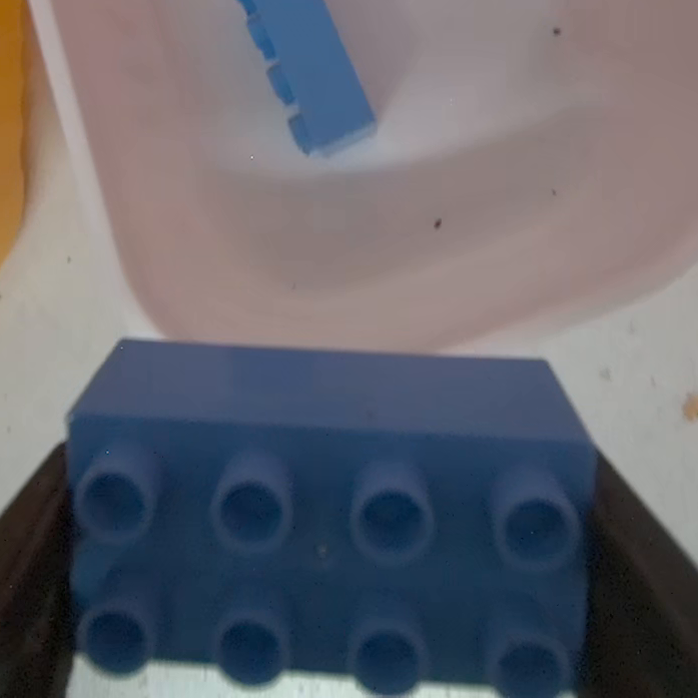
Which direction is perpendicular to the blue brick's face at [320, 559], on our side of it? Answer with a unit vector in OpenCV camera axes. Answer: [0.02, 0.48, -0.88]
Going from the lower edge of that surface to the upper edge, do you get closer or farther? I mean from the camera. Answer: Closer.
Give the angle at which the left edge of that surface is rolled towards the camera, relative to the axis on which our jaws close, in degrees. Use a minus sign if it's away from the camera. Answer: -3
